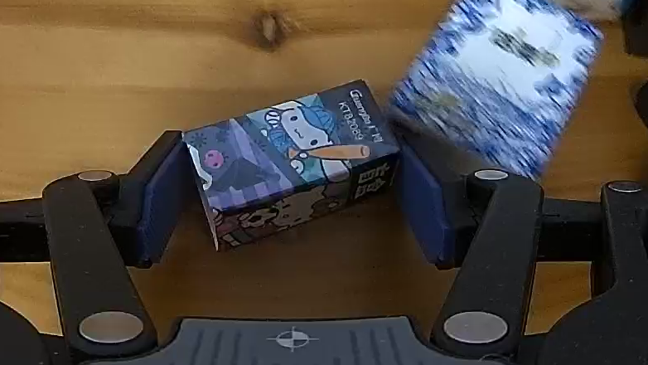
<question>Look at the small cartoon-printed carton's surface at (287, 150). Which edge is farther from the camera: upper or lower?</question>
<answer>Upper.</answer>
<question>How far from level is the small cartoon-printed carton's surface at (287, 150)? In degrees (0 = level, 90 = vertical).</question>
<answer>2 degrees.</answer>
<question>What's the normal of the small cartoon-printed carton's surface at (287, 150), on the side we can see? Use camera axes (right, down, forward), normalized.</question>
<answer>x=0.10, y=-0.40, z=-0.91</answer>
